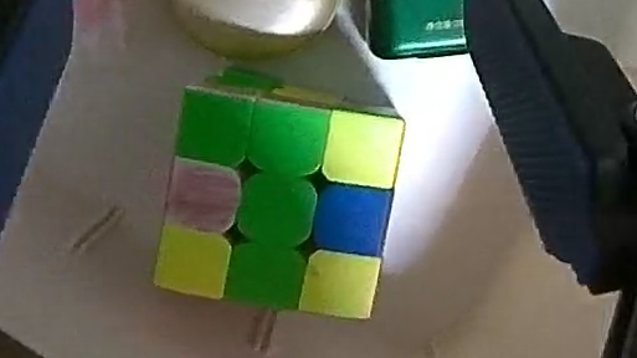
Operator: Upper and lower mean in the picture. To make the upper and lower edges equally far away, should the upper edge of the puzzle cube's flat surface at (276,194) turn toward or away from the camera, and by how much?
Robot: Turn it away from the camera by 14 degrees
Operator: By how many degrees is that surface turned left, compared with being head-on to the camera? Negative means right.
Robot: 4
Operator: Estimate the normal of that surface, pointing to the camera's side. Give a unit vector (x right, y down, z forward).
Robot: (-0.02, 0.22, -0.98)
